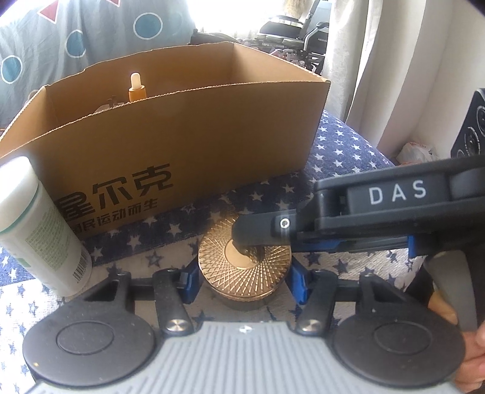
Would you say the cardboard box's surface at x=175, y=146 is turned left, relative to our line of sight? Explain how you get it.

Normal (right, down, forward): [0.45, 0.69, -0.57]
Result: No

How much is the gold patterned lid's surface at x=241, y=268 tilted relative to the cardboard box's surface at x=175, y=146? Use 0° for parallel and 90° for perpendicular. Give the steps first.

Normal (right, down, forward): [-0.01, -0.63, -0.78]
Other normal: [0.45, 0.69, -0.57]
Result: 90°

